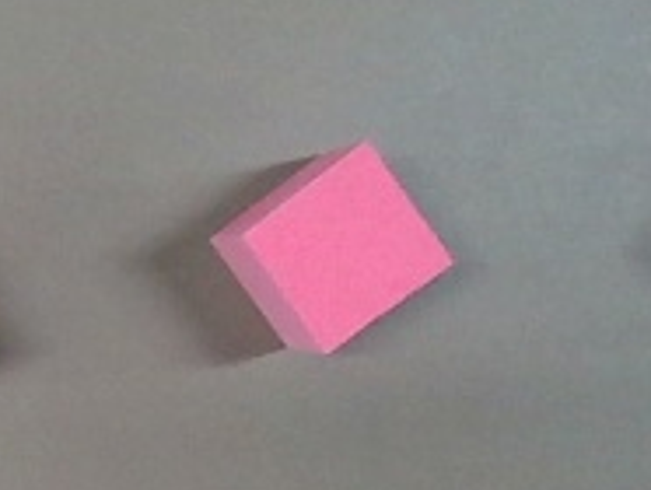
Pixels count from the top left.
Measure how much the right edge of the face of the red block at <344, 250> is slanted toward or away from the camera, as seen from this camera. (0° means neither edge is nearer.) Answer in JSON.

{"direction": "away", "degrees": 16}

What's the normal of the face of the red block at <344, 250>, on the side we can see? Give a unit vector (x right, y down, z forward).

(0.27, -0.06, -0.96)

